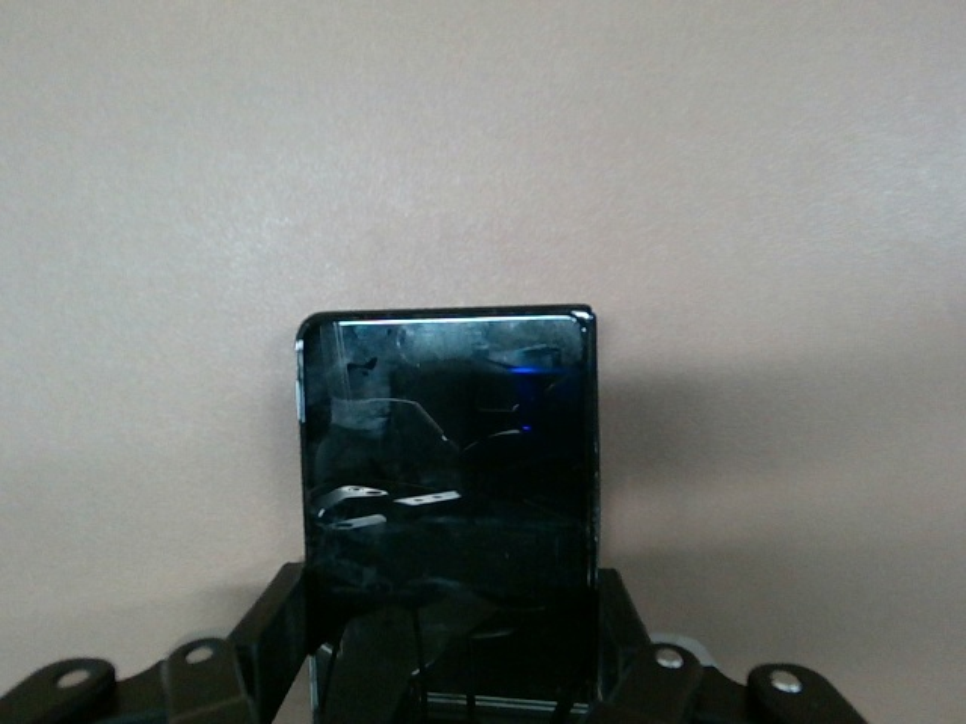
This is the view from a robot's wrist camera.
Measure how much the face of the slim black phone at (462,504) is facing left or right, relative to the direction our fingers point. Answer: Left by 5°.
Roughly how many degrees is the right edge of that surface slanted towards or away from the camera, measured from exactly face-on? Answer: Towards the camera by 8°.
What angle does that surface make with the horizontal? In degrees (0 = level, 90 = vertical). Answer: 7°.
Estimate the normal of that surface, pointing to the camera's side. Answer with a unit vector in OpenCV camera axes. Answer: x=-0.09, y=0.04, z=-1.00
